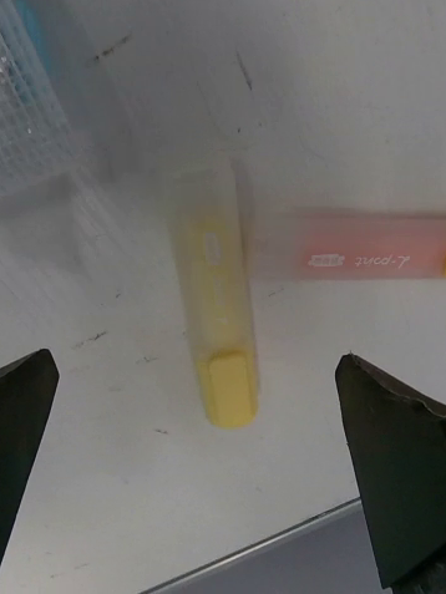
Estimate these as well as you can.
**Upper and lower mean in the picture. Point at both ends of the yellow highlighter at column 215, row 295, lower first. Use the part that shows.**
column 235, row 427 and column 195, row 163

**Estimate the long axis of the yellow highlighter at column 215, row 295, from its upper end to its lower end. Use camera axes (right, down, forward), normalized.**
x=0.13, y=0.91, z=0.40

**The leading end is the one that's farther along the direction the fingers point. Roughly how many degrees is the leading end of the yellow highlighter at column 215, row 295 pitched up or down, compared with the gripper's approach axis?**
Up by 63 degrees.

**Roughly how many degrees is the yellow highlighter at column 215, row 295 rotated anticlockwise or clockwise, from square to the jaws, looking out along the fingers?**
Anticlockwise by 9 degrees.

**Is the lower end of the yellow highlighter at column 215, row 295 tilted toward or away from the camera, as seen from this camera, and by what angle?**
Away by 25 degrees.

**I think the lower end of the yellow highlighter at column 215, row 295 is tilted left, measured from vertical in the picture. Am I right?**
No.

